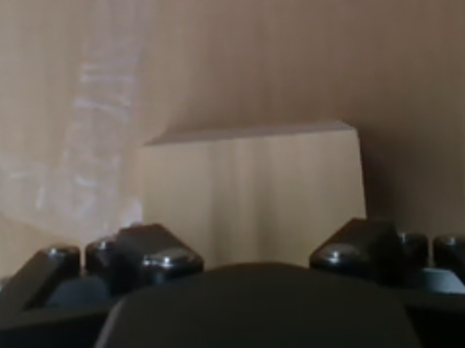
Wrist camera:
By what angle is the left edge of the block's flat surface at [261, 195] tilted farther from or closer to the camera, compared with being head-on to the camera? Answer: 2° farther
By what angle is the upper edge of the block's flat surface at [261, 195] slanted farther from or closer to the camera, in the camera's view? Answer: 4° closer
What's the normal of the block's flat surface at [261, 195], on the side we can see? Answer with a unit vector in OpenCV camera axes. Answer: (-0.06, 0.05, -1.00)
